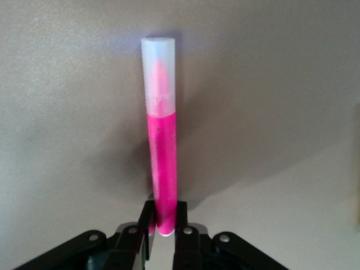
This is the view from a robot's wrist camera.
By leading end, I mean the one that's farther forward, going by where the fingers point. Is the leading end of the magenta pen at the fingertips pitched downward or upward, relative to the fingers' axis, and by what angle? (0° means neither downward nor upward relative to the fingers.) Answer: 69° downward
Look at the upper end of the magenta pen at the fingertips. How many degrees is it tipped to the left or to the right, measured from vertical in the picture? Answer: 3° to the left
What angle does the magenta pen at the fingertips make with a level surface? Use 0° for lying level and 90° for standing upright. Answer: 3°
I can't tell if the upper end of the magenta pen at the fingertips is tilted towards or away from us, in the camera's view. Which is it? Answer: Towards us
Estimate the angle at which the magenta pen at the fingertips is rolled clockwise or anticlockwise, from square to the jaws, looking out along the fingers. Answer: 0°
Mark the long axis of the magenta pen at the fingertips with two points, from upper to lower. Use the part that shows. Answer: (x=157, y=37) and (x=168, y=235)
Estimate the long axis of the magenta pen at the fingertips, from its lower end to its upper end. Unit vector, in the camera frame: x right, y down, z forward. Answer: [-0.01, -0.89, -0.46]
